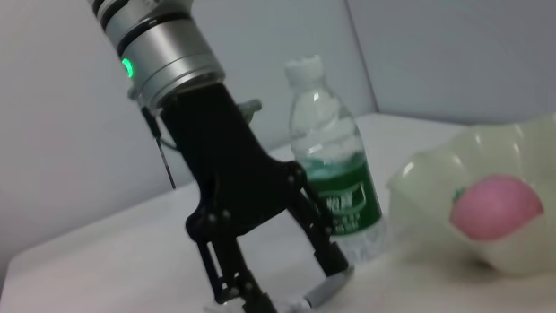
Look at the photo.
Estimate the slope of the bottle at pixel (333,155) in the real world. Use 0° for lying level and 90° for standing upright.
81 deg.

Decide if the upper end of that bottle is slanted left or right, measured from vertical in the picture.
Left.

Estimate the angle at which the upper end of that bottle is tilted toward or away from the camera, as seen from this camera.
9 deg toward the camera.

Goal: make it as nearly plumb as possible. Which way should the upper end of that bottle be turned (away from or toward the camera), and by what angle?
Turn it 8 deg toward the camera.

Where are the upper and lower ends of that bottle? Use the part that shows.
(297,59) and (370,257)

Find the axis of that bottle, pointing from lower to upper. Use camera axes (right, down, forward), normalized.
[-0.34, -0.93, -0.12]

